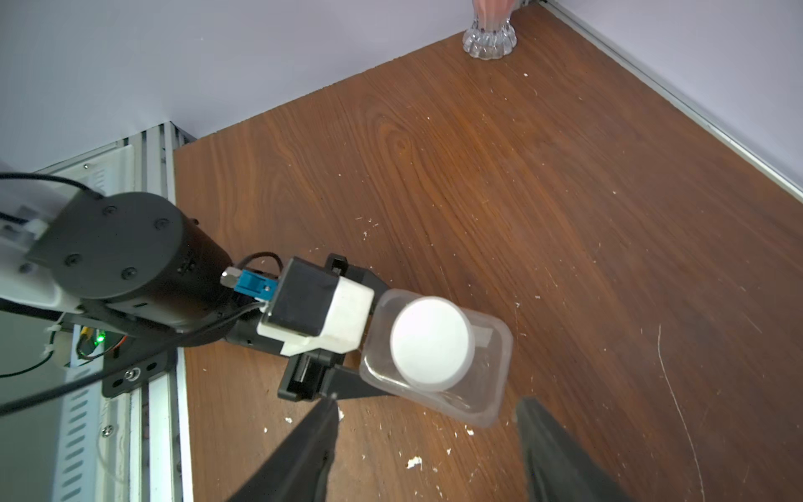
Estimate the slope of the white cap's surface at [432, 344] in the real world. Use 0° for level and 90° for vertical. 9 degrees
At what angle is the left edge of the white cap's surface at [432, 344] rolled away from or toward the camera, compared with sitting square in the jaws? 6 degrees away from the camera
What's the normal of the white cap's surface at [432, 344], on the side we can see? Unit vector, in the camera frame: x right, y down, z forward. (-0.14, -0.31, -0.94)
